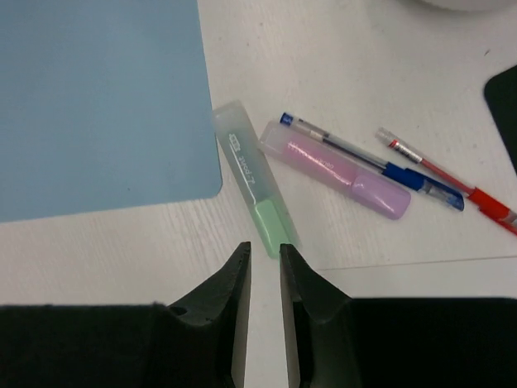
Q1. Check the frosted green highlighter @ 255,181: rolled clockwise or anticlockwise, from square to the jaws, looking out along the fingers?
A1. Anticlockwise.

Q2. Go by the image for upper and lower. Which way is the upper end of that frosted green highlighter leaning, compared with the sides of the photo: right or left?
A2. Left.

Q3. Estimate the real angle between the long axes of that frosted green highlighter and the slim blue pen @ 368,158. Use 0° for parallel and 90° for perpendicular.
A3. 41 degrees.

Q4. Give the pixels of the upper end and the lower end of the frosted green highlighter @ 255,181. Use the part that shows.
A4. 222,106 and 287,253

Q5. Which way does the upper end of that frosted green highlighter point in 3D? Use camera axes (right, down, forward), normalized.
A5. [-0.40, -0.91, -0.02]

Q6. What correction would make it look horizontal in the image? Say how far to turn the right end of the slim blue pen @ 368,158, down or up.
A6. Turn it 25 degrees up.

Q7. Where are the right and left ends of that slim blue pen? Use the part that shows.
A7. 466,204 and 281,117

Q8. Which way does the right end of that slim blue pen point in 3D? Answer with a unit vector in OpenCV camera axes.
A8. [0.90, 0.42, -0.04]

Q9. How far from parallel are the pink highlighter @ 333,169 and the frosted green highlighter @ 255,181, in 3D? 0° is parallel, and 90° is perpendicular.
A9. 38 degrees.

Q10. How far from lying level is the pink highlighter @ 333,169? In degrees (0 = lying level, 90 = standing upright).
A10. 3 degrees.

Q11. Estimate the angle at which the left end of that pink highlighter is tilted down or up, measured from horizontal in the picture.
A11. 28 degrees up.

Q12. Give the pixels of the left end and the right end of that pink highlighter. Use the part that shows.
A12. 263,132 and 406,209

